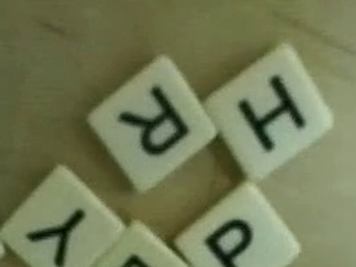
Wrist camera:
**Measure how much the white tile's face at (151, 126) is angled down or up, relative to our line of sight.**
3° down

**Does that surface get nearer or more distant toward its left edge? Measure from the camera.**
nearer

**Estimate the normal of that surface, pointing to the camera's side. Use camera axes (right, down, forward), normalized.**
(0.21, 0.06, -0.97)

